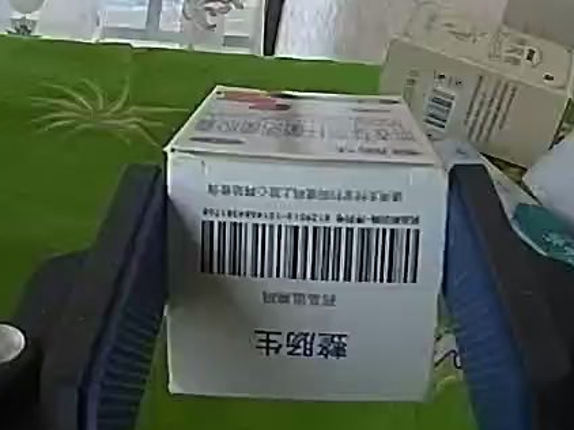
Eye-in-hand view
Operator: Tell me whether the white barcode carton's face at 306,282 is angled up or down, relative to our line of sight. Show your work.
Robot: Normal (right, down, forward): (-0.03, 0.33, -0.94)
Result: Down
